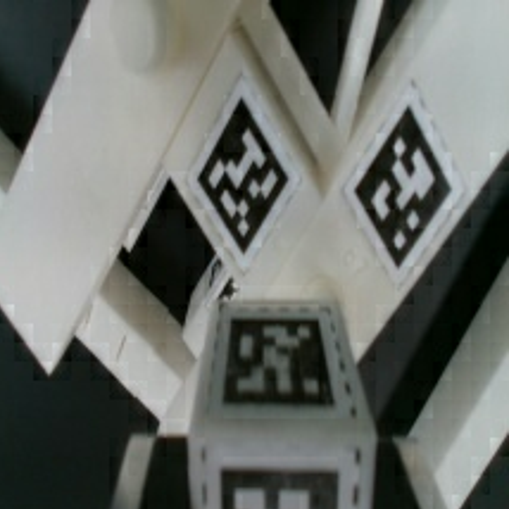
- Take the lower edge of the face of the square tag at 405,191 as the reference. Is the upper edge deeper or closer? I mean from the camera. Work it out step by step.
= Normal (right, down, forward): x=-0.02, y=0.24, z=-0.97
Result: closer
